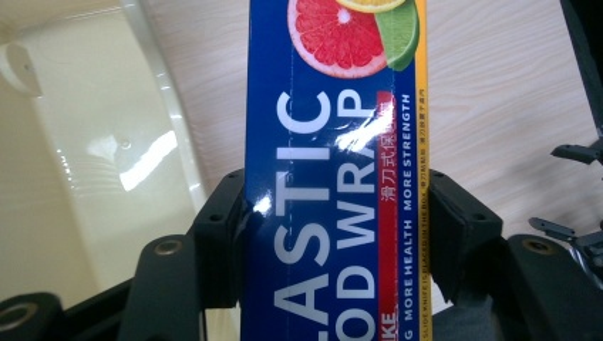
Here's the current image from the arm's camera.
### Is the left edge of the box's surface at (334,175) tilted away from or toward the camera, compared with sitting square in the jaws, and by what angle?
2 deg toward

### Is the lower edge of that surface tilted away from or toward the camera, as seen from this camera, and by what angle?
6 deg toward

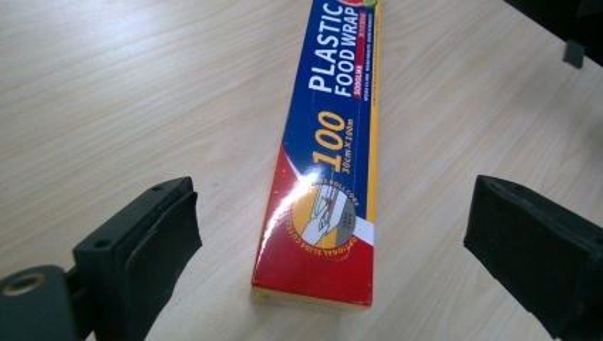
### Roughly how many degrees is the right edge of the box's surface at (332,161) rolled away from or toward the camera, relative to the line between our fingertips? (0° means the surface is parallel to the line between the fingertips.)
10 deg away

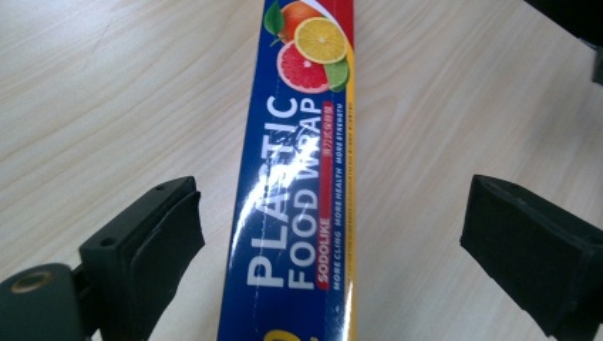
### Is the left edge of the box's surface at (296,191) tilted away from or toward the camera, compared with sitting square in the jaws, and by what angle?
8 deg toward

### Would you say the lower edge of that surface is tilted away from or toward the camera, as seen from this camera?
toward

